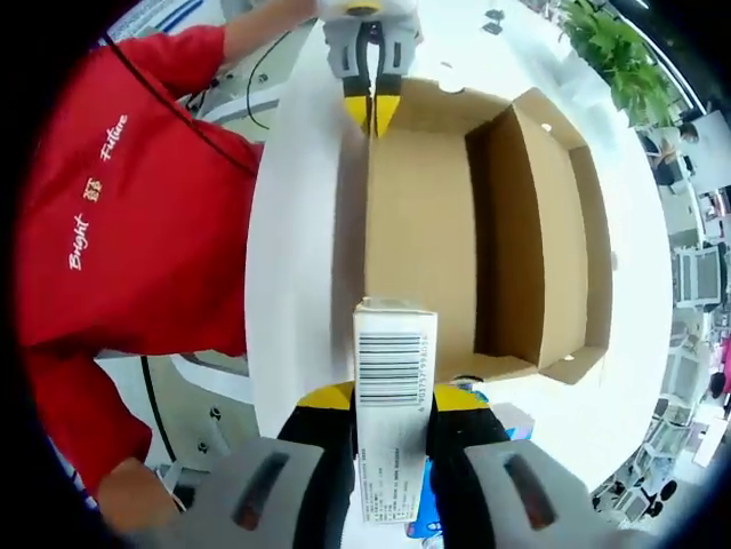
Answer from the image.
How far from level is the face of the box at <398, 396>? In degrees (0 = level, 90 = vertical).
1°
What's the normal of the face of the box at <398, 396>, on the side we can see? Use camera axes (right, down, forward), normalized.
[0.00, -0.08, -1.00]
